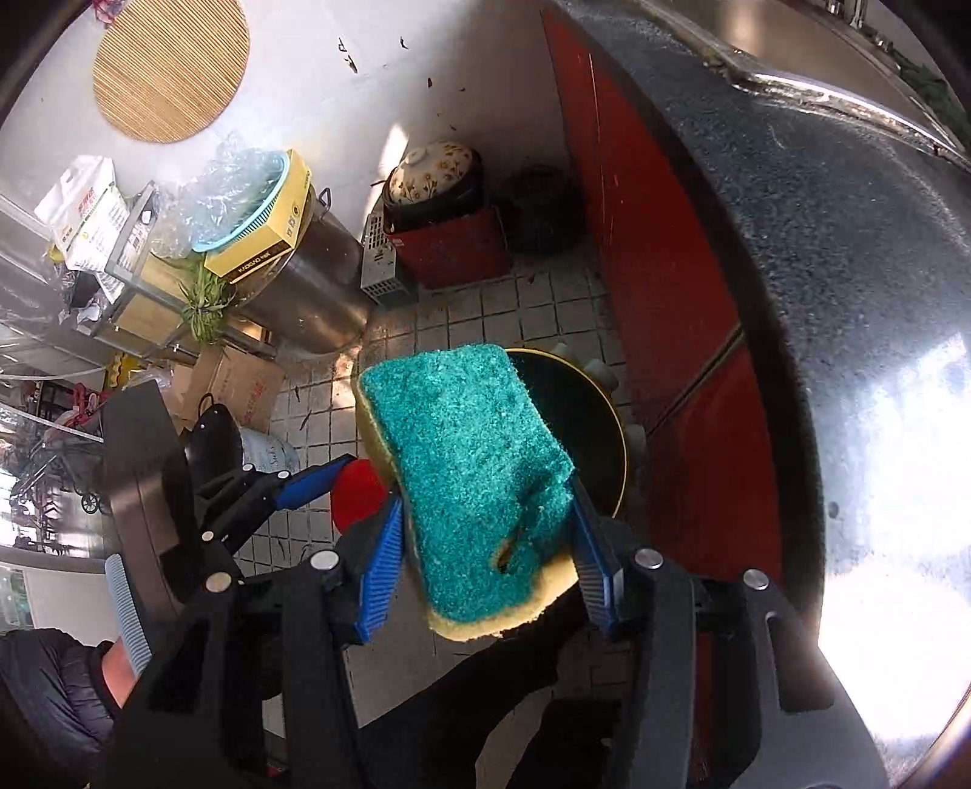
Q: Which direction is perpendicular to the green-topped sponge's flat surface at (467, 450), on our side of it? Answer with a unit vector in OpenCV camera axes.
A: x=0.12, y=-0.53, z=-0.84
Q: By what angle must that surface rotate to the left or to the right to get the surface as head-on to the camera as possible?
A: turn it to the left by 5°
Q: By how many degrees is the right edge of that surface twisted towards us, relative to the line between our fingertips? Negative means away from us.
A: -7
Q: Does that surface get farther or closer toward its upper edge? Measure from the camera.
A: farther
